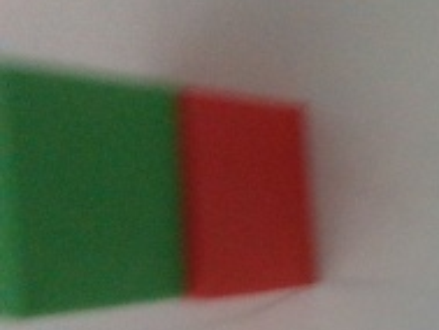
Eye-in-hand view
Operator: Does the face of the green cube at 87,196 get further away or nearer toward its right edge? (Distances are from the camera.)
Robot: Further away
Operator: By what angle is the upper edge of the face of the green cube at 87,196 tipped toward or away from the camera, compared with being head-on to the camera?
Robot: Away by 1 degree
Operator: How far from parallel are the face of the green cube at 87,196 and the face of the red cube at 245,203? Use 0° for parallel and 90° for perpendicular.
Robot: 3 degrees
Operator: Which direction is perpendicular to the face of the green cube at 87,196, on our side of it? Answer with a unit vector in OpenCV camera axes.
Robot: (0.79, -0.02, -0.61)
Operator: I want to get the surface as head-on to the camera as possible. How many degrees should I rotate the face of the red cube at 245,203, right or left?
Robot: Turn it left by 56 degrees
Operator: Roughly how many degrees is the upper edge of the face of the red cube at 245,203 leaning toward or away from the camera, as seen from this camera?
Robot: 0 degrees
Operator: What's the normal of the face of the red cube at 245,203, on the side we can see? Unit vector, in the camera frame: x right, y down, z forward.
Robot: (0.82, -0.01, -0.58)
